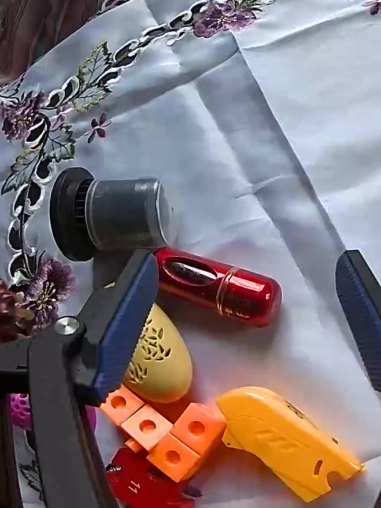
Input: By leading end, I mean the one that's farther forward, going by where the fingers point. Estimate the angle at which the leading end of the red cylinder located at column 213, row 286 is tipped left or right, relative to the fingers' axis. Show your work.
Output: Ends: left column 150, row 260; right column 278, row 309
Axis, right to left (right, down, forward): [-0.81, -0.30, 0.50]
Fingers: [0.14, -0.50, 0.86]
Result: 63 deg left.
